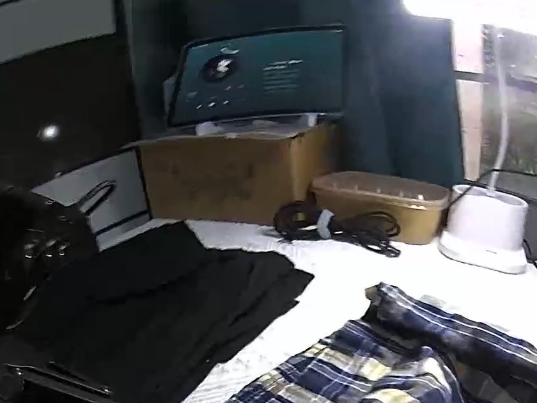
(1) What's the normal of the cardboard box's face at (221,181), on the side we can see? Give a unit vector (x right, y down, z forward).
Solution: x=-0.55, y=0.32, z=-0.77
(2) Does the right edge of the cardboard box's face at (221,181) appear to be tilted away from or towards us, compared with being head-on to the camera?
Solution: Towards us.
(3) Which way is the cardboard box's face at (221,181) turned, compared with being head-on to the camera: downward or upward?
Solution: Downward.
